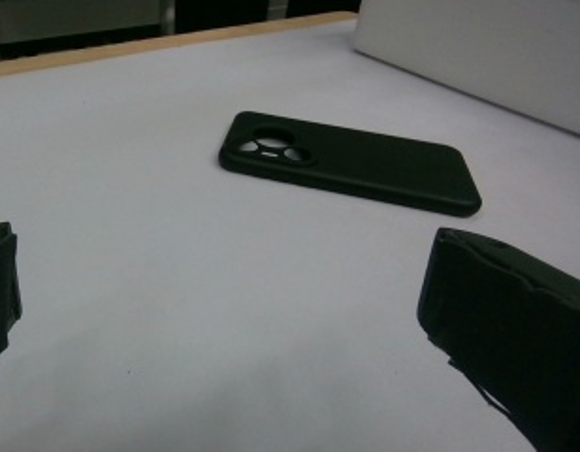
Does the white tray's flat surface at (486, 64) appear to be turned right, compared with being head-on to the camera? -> no
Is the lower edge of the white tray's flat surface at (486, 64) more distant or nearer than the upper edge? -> more distant
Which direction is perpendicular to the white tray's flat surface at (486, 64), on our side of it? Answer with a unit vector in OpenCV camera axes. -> [-0.70, 0.40, -0.59]
